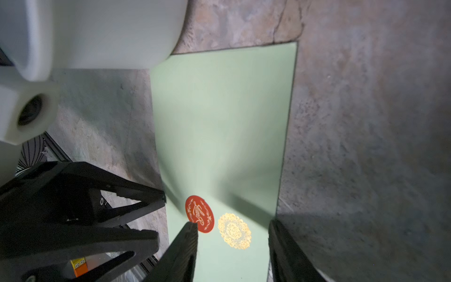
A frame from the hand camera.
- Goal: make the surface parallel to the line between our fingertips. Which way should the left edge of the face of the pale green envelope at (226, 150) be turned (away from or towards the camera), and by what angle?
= Turn it towards the camera by 30°.
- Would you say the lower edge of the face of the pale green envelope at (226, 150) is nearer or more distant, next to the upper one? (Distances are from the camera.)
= More distant.
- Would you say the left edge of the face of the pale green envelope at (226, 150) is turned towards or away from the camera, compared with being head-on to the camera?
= Away.
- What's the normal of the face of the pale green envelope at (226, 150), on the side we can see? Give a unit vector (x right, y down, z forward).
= x=-0.52, y=0.27, z=-0.81
